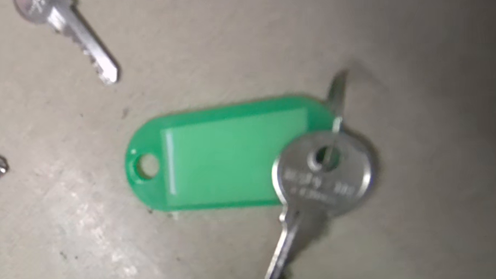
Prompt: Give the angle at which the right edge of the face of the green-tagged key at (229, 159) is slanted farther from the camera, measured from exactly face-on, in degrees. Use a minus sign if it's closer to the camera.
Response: -2

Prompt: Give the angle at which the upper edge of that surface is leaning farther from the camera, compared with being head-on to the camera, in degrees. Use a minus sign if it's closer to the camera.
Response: 0

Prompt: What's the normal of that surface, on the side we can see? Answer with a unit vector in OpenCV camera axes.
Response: (0.00, -0.04, -1.00)

